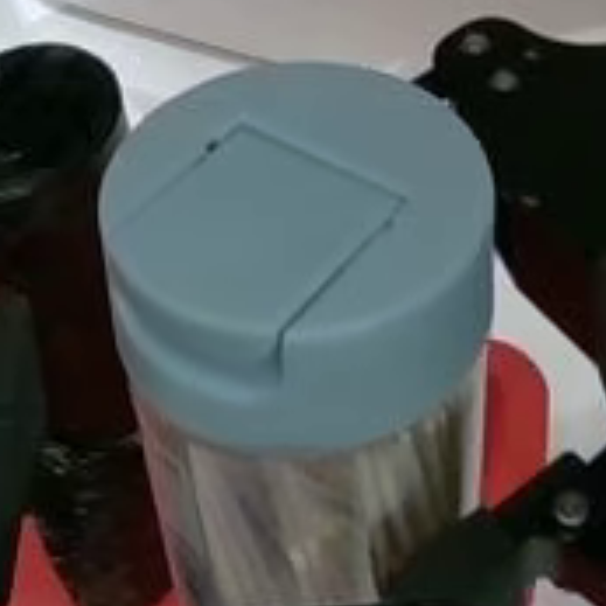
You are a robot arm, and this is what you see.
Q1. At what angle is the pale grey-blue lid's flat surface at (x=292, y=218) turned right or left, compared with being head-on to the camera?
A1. 6° left

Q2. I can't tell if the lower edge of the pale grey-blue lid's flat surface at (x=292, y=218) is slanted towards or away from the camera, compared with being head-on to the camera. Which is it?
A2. Towards the camera

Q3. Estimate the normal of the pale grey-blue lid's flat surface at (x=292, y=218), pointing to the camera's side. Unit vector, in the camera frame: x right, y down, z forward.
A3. (-0.07, -0.60, -0.80)

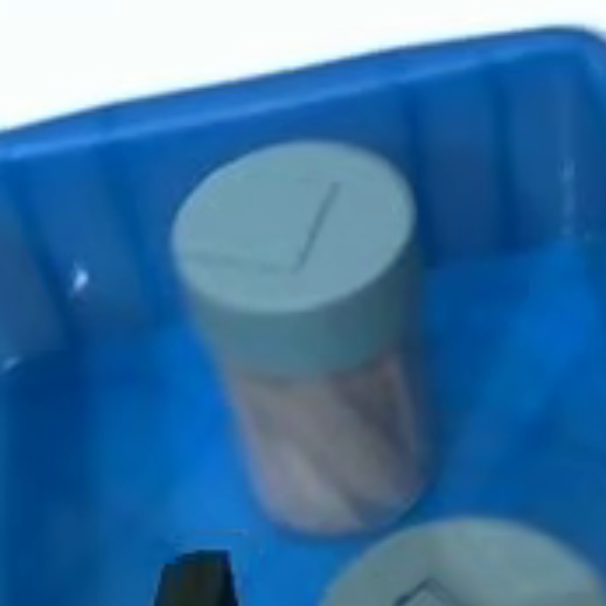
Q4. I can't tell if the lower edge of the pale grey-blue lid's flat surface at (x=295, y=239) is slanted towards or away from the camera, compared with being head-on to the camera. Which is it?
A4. Towards the camera

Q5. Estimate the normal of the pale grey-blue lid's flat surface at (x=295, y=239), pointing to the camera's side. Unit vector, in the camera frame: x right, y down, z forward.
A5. (-0.10, -0.66, -0.75)

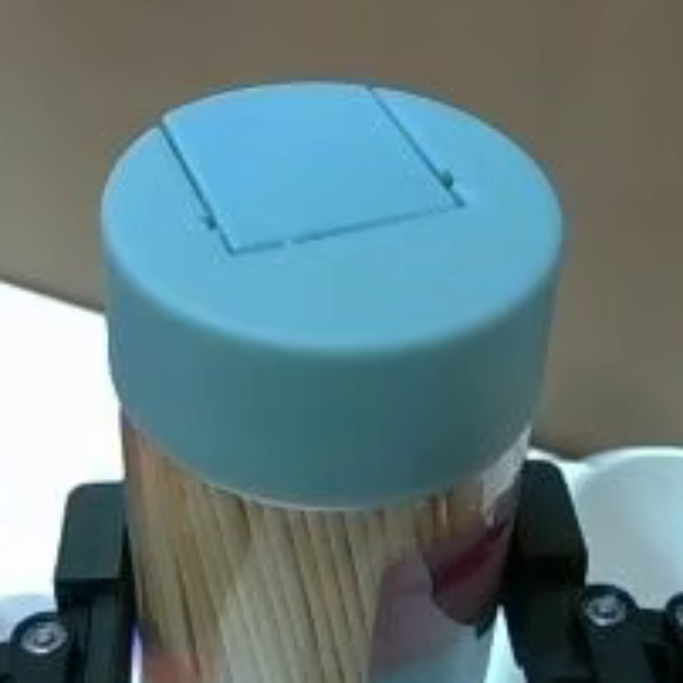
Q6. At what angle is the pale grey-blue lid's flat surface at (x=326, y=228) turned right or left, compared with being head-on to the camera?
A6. 2° right

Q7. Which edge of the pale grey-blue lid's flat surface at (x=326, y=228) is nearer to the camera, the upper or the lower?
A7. The lower edge

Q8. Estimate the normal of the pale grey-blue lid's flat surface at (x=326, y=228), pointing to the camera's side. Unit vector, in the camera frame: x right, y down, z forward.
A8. (0.02, -0.76, -0.65)

